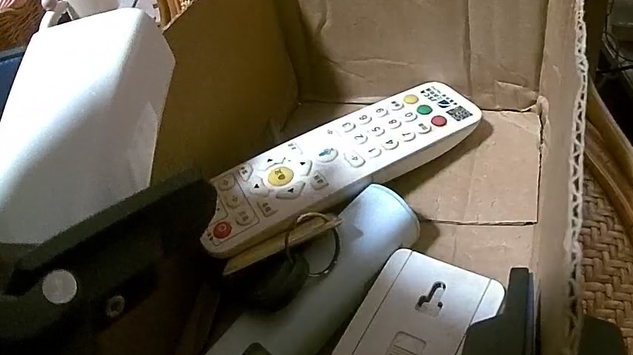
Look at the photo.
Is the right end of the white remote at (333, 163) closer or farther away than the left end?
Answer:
farther away
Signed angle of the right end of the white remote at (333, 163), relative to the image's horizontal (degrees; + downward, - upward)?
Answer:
-25
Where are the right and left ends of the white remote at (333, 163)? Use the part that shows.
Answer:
(475, 99) and (196, 232)
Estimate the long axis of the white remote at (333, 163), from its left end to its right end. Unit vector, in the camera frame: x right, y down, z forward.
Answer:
x=0.88, y=-0.41, z=0.25
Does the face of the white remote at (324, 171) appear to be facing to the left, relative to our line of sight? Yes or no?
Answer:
yes
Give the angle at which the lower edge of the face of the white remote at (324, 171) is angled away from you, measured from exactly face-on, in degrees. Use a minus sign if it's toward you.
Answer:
-45
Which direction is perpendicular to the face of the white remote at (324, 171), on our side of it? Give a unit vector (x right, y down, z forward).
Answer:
x=-0.13, y=-0.70, z=-0.70
